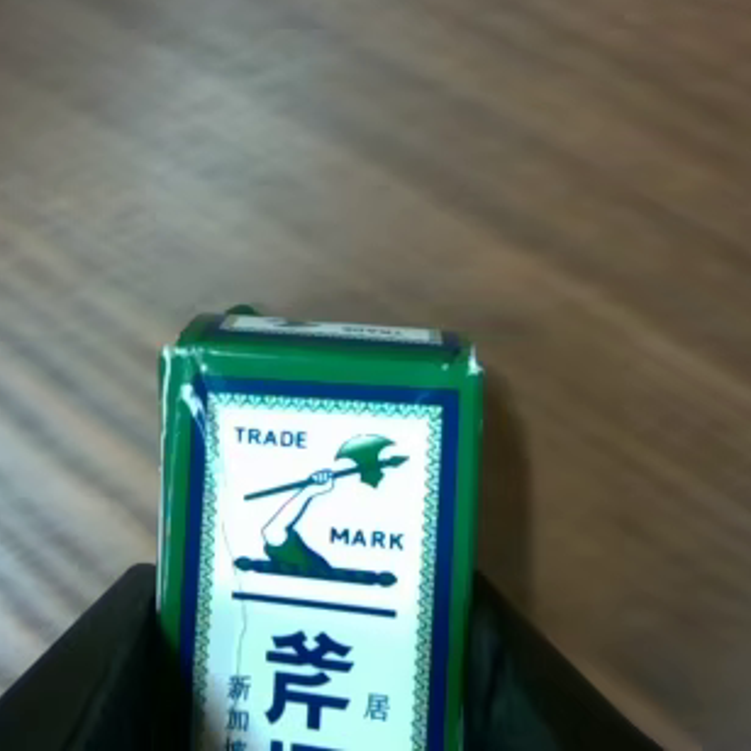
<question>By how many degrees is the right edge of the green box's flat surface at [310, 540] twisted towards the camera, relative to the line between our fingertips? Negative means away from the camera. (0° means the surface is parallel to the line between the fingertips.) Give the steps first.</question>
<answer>Normal (right, down, forward): x=0.01, y=0.07, z=-1.00
Line between the fingertips: x=1.00, y=0.00, z=0.08
Result: 4</answer>
